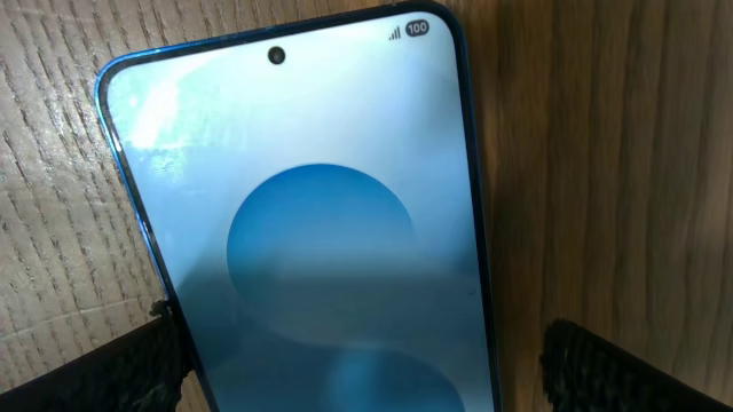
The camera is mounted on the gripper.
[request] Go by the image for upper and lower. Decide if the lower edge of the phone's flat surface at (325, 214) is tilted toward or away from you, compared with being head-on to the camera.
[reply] away from me
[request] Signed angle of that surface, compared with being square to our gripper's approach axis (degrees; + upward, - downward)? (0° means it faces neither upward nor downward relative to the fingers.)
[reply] 10
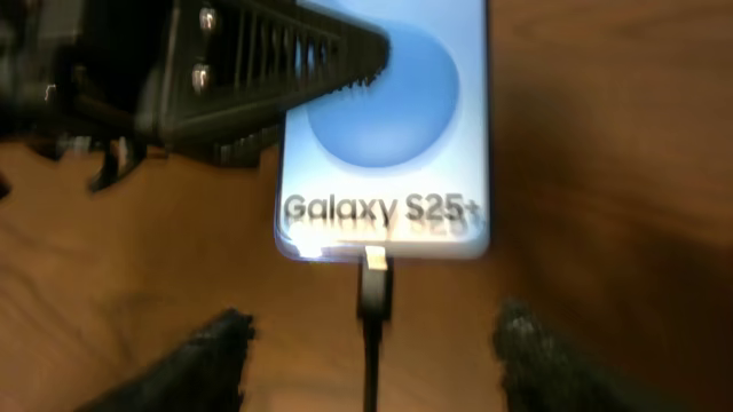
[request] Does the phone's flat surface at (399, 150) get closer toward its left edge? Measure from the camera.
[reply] no
